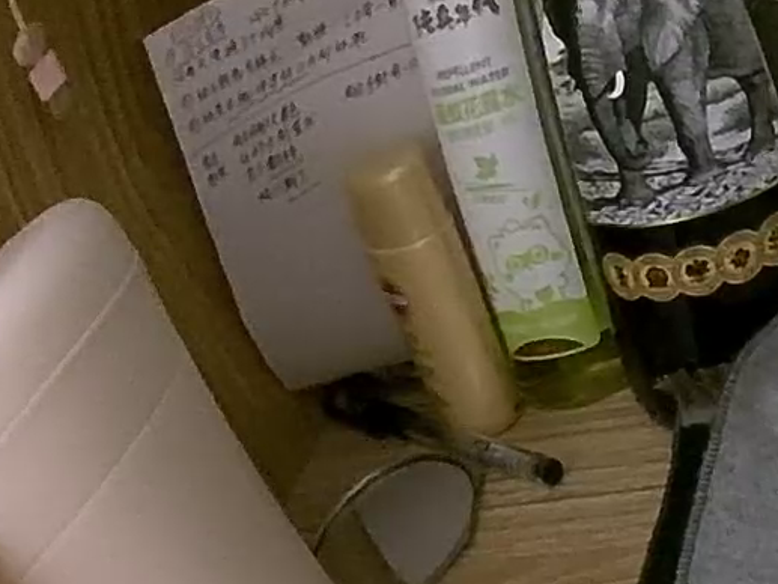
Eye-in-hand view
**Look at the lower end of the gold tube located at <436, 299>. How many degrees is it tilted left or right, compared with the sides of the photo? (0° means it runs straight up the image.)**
right by 22 degrees

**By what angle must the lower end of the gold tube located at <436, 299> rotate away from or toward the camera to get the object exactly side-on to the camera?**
turn it toward the camera by 22 degrees

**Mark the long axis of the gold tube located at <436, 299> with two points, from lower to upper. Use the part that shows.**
<498, 442> and <384, 153>

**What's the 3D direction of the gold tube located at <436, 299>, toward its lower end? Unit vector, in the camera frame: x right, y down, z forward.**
(0.42, 0.84, 0.34)

